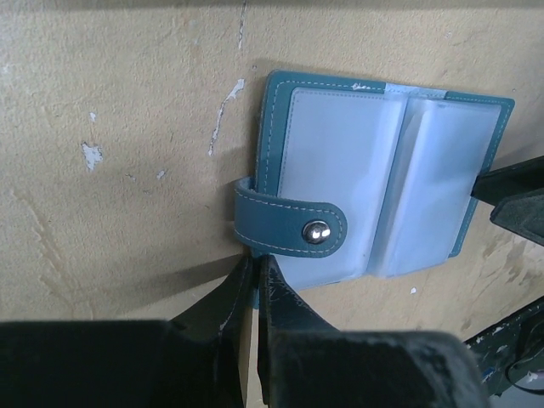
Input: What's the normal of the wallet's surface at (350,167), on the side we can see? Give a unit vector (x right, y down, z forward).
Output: x=0.41, y=0.39, z=-0.83
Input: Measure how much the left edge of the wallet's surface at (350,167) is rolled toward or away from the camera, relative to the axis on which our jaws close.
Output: 24° toward
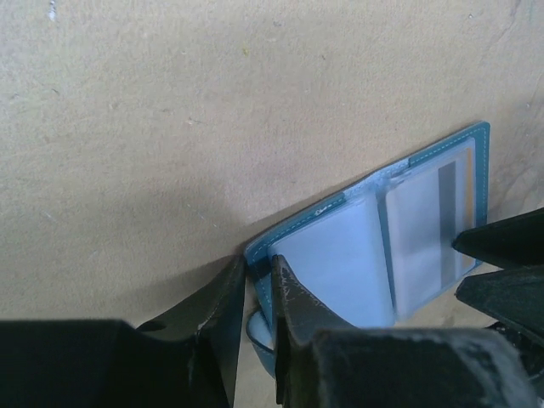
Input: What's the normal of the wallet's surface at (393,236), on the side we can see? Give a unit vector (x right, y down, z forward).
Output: x=0.40, y=0.27, z=-0.87
